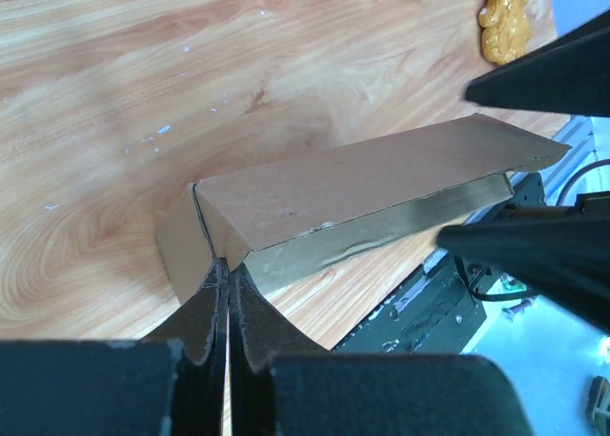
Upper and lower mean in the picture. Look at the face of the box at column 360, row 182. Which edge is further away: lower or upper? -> Upper
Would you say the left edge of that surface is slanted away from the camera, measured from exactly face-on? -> Nope
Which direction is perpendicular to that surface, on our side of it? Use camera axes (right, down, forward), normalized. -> (0.12, -0.82, -0.56)
